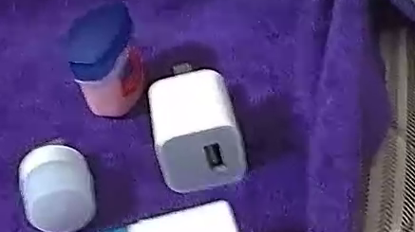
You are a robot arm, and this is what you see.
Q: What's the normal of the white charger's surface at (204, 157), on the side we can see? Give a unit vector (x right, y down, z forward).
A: [0.13, 0.62, -0.77]
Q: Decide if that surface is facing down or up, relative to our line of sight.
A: Down.
